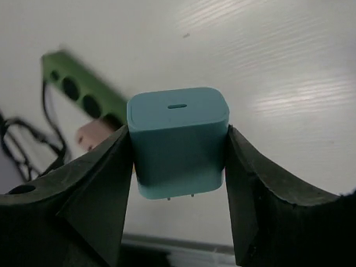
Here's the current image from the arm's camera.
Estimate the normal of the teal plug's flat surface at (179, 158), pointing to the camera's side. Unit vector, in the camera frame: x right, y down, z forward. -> [0.10, 0.60, -0.79]
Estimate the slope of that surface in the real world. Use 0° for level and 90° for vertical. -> 41°
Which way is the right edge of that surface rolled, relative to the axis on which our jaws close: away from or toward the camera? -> away
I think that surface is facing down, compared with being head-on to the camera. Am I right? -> yep
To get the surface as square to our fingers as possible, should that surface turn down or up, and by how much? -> turn it 20° down
